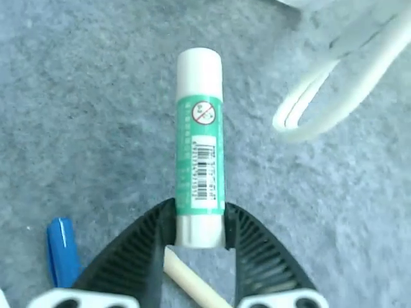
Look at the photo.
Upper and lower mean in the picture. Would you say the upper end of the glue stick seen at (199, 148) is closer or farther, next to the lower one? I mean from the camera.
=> farther
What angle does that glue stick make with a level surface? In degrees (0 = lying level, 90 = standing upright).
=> 5°
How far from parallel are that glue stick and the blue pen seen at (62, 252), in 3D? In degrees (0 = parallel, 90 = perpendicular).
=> 13°
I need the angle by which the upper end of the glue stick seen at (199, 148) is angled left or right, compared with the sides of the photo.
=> 2° left
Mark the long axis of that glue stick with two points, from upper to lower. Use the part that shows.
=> (196, 48) and (202, 247)
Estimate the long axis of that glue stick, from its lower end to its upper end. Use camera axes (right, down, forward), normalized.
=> x=-0.03, y=-0.99, z=0.14
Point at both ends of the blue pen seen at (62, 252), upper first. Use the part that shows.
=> (57, 217) and (68, 287)
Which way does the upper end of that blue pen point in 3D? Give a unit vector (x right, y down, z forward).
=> x=-0.25, y=-0.95, z=0.20
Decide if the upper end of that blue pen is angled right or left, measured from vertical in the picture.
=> left
